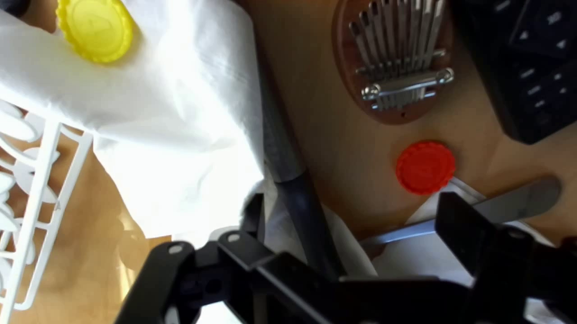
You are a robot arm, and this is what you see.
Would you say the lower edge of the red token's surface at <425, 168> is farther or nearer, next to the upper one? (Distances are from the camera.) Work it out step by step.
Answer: Normal (right, down, forward): [-0.03, 0.36, -0.93]
Result: Farther
